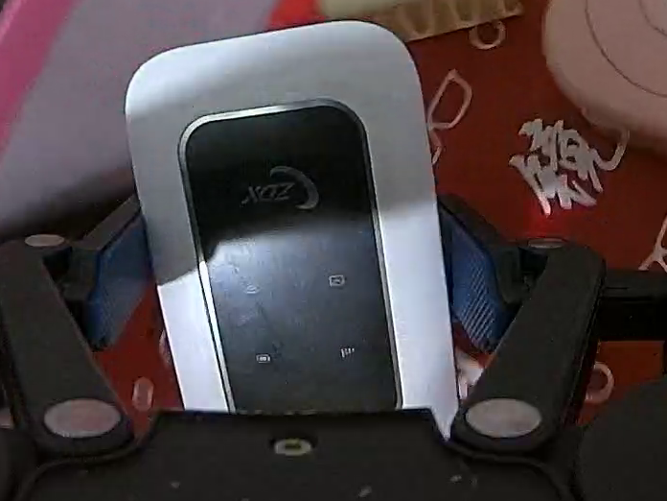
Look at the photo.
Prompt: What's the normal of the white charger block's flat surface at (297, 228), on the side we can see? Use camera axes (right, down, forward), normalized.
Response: (-0.05, 0.21, -0.98)

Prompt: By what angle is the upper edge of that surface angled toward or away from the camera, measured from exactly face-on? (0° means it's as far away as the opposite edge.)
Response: toward by 10 deg

